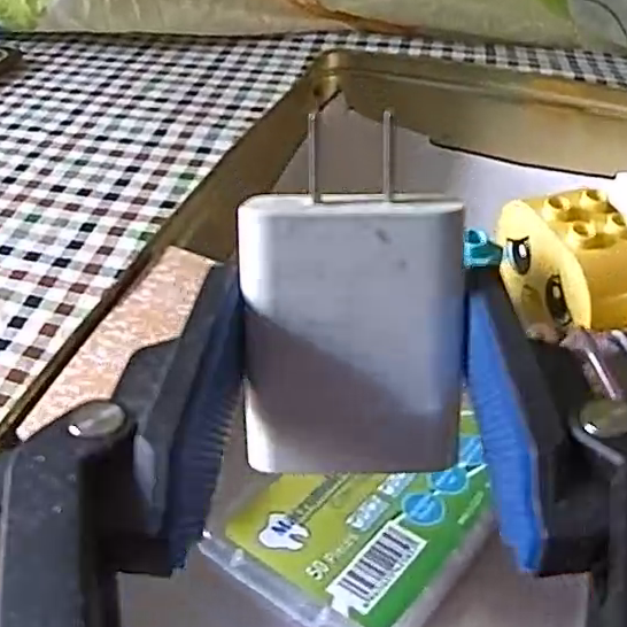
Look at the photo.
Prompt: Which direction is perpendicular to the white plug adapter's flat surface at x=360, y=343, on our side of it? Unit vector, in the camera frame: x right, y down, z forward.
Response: (-0.08, 0.31, -0.95)

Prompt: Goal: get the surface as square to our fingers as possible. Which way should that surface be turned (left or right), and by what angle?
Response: turn it right by 3 degrees

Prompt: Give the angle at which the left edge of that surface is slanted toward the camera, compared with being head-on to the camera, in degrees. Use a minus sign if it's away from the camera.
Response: -1

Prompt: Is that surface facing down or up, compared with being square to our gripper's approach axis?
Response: up

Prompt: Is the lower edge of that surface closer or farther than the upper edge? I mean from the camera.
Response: farther

